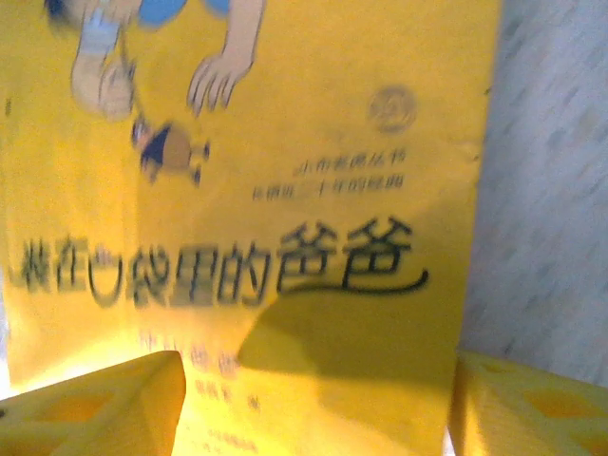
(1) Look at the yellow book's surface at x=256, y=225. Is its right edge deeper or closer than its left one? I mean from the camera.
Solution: Closer
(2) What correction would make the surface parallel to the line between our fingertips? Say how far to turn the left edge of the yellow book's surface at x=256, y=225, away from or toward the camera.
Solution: Turn it 19 degrees toward the camera
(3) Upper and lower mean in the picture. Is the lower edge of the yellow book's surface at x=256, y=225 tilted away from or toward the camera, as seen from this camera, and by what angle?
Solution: 5 degrees away
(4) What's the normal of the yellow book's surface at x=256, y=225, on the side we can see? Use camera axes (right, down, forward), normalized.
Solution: [-0.34, 0.08, -0.94]
